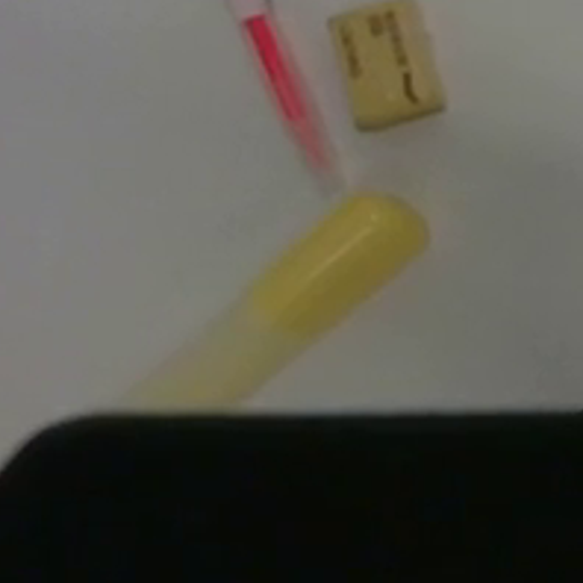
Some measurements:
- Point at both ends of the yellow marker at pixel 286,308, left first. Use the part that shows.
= 149,427 and 407,202
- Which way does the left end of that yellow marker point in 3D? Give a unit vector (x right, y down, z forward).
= (-0.65, 0.61, 0.46)
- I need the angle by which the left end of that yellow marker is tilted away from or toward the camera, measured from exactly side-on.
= 28 degrees away from the camera
